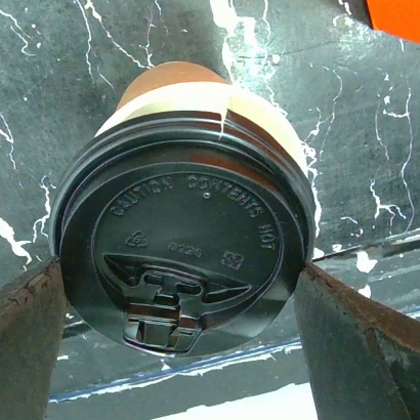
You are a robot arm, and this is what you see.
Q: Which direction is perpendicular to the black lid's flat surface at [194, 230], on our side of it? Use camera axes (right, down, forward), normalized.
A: (-0.01, 0.58, -0.82)
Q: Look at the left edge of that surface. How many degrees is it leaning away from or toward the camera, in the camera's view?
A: Away by 3 deg
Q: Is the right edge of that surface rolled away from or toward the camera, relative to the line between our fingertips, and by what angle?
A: Toward by 3 deg
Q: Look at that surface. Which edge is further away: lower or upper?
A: Lower
